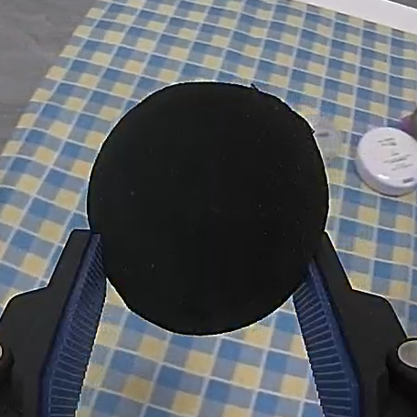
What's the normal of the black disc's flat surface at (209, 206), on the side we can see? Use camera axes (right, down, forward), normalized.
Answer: x=-0.11, y=0.13, z=-0.98
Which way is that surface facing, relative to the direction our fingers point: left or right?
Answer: left
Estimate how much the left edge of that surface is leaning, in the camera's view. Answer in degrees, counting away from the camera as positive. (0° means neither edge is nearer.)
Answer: 6
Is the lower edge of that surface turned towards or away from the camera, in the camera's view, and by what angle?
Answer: away by 7°
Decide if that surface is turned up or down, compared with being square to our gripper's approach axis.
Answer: up
